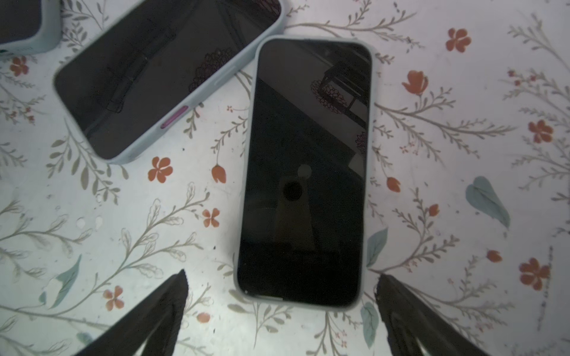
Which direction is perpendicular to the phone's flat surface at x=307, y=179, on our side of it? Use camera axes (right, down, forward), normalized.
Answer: (-0.02, -0.07, -1.00)
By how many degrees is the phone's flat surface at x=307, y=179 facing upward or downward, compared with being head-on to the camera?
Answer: upward by 4°
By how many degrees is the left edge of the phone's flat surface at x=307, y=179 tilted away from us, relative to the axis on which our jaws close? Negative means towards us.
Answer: 2
